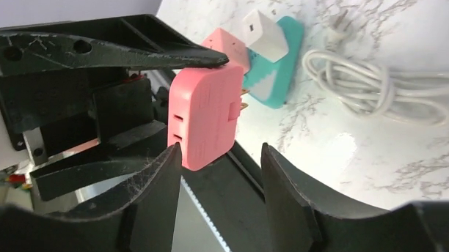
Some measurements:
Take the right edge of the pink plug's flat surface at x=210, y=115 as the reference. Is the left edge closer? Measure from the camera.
Yep.
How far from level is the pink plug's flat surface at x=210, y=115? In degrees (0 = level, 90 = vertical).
80°.
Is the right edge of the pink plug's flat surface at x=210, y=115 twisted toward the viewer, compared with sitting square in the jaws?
Nope.
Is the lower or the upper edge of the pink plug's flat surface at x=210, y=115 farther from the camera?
Lower.
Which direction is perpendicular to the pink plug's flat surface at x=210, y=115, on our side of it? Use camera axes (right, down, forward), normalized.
(0.79, 0.32, -0.53)
